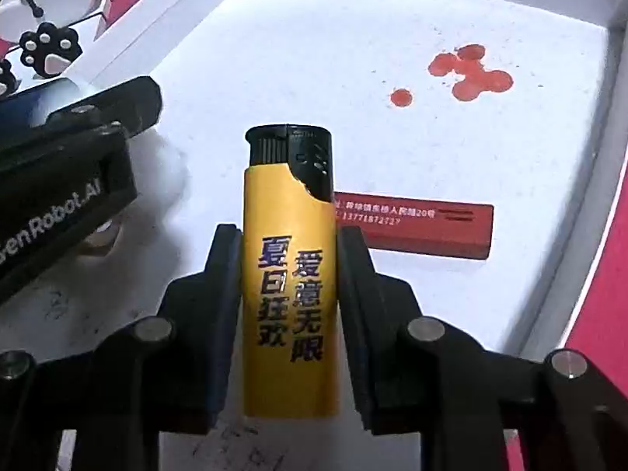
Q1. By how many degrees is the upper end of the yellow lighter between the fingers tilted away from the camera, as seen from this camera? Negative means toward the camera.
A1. 7

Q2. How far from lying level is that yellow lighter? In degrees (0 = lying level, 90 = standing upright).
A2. 17 degrees

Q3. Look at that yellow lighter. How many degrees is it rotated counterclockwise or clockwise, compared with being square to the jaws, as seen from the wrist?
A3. 1 degree counterclockwise

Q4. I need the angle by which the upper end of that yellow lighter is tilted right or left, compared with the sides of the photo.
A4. 1 degree left

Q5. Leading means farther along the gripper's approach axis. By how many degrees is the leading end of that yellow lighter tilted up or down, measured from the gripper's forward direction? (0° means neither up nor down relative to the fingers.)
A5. 50 degrees up

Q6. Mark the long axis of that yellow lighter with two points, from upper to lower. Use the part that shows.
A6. x=287, y=124 and x=292, y=418

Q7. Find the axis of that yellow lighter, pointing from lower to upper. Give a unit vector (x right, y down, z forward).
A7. (-0.03, -0.98, 0.18)

